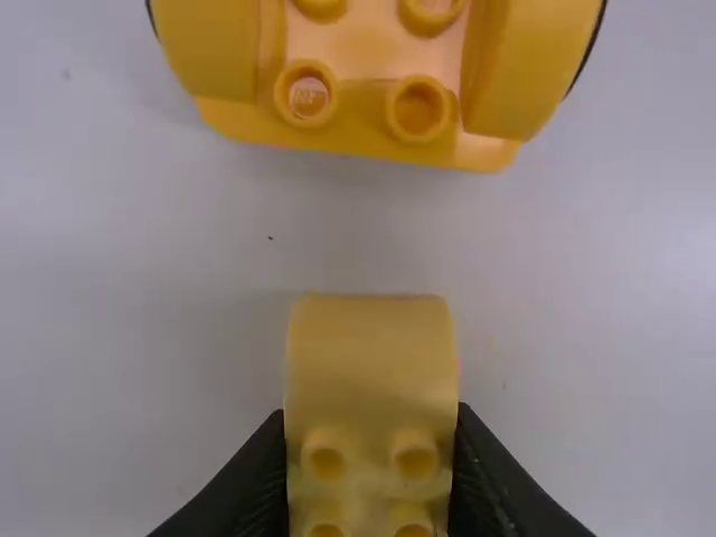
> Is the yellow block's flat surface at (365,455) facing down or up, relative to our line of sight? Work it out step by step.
Normal (right, down, forward): x=-0.01, y=0.11, z=-0.99
Result: Down
